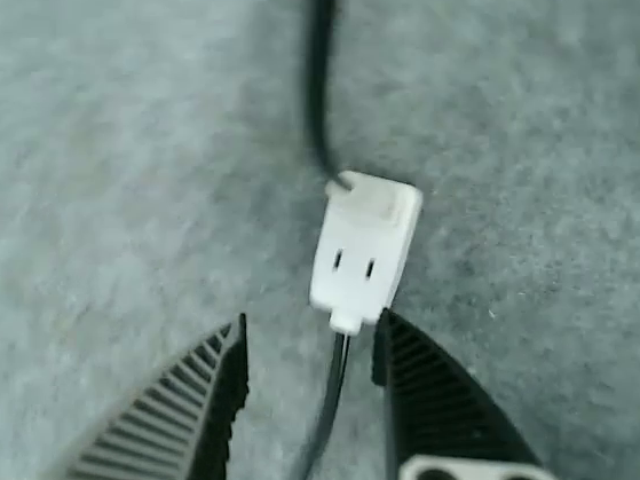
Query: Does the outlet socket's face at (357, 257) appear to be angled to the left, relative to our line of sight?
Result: yes
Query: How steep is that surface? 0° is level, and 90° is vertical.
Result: 1°
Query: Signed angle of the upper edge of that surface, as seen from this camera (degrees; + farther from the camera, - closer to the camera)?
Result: 3
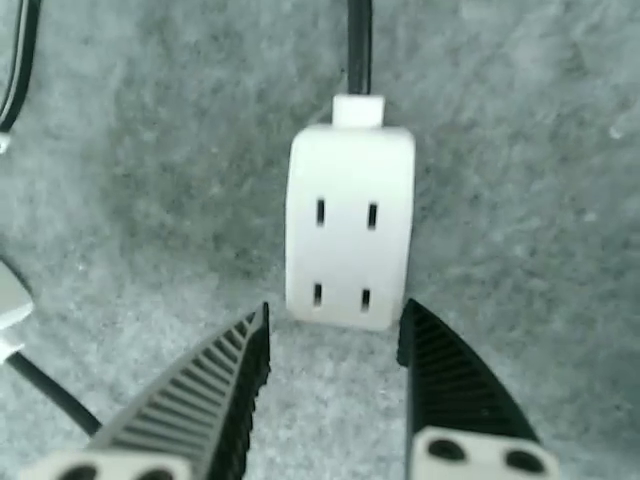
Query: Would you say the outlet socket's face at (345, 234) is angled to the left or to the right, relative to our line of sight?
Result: to the left
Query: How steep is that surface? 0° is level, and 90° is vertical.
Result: 2°
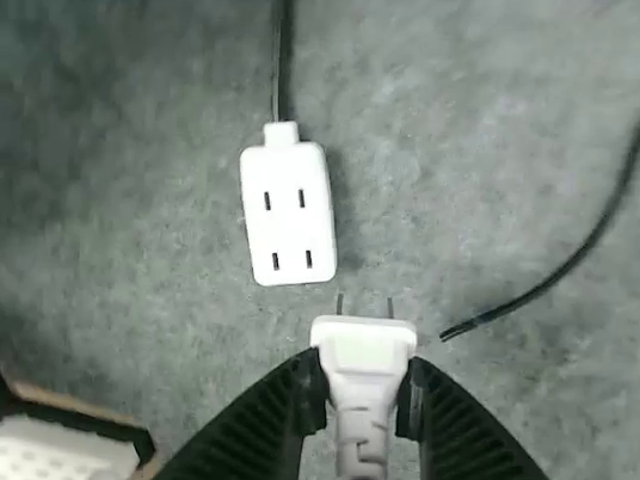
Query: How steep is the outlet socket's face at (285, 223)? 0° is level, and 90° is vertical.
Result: 5°
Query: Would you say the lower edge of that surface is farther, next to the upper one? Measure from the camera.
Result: yes
